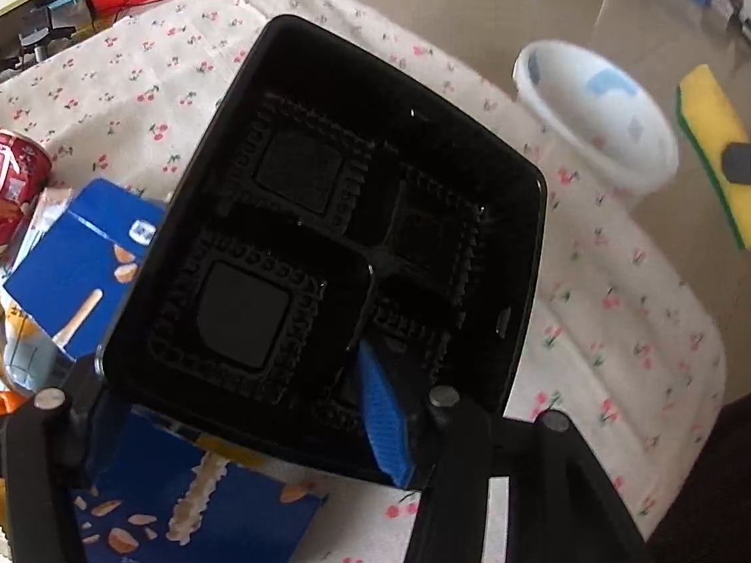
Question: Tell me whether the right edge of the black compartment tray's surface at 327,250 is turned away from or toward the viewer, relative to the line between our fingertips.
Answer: away

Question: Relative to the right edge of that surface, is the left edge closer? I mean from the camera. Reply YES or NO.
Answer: YES

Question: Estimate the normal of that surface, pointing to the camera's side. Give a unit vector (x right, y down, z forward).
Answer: (0.57, -0.04, -0.82)

